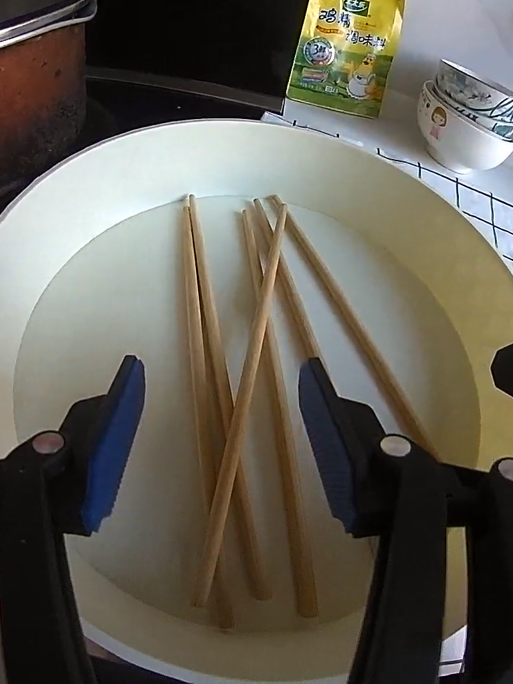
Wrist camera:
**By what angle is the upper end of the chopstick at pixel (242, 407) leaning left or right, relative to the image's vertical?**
12 deg right

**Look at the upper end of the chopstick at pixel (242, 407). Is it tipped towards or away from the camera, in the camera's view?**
Away

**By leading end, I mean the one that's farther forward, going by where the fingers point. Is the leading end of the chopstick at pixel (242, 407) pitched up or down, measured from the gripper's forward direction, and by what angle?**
34 deg up

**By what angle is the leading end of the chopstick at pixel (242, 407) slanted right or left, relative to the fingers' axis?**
15 deg right

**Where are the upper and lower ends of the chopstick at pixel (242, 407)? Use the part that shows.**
(282, 204) and (195, 605)

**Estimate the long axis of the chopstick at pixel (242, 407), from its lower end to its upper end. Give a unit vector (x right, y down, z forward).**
x=0.17, y=-0.85, z=0.51

